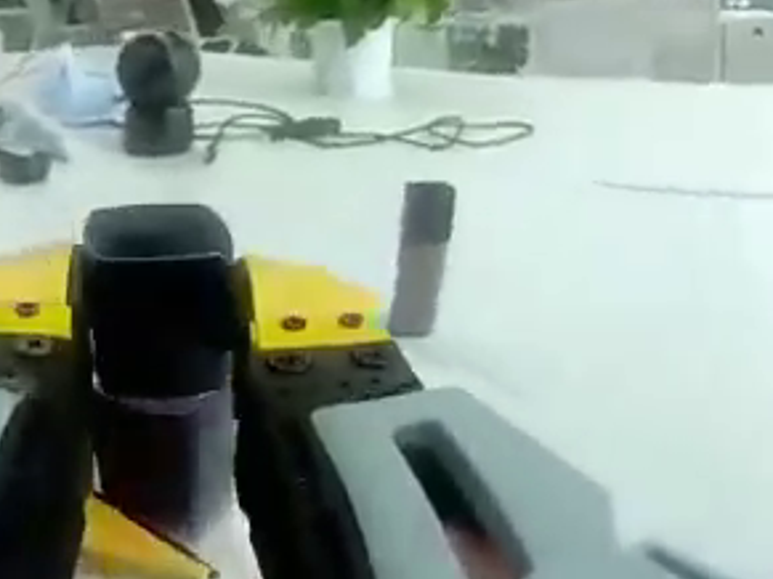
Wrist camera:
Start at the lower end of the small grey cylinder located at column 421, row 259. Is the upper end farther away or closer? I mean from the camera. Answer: closer
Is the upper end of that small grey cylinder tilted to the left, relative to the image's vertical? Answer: no
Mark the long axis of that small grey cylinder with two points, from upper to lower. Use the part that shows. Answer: column 431, row 181 and column 407, row 336
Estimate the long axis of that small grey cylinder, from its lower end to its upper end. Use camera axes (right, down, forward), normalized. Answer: (0.10, -0.89, -0.44)
